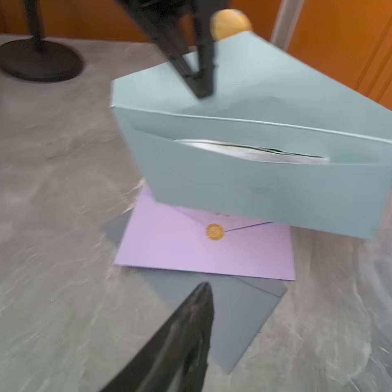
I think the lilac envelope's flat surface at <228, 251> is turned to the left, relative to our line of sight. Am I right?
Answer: Nope
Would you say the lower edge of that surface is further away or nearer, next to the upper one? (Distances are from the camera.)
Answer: Nearer
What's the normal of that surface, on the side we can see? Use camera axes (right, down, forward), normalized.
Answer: (0.20, -0.59, -0.79)
